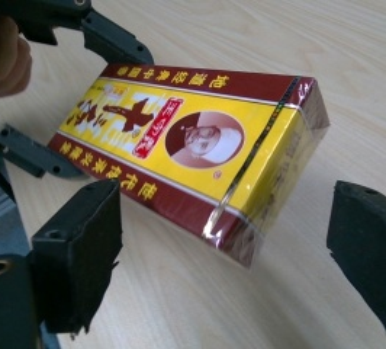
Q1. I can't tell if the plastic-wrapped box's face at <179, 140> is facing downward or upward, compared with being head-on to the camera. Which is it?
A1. upward

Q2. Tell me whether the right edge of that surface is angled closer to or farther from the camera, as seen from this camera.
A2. closer to the camera

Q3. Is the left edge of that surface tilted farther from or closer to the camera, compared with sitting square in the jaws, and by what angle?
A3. 31 degrees farther from the camera

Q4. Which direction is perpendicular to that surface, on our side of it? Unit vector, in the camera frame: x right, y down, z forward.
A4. (-0.51, -0.46, -0.73)

